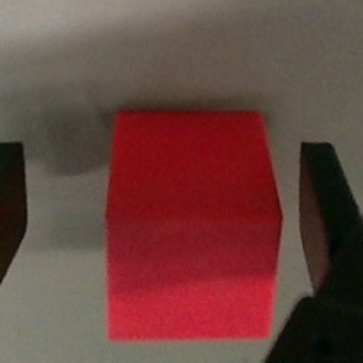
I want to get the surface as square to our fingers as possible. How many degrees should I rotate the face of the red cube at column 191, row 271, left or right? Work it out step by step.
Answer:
Normal (right, down, forward): x=0.00, y=0.61, z=-0.79
Fingers: x=0.03, y=-0.41, z=0.91
Result: turn it left by 1°
